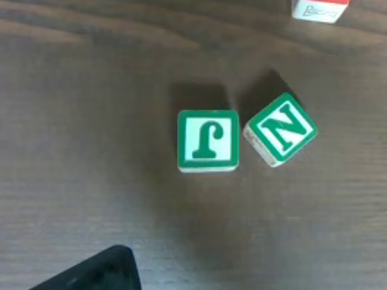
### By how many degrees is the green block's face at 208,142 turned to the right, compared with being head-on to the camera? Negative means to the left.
0

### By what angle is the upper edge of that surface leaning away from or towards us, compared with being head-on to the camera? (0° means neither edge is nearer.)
Away by 7 deg

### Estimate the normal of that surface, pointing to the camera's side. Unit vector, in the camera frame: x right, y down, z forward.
x=-0.03, y=-0.11, z=-0.99

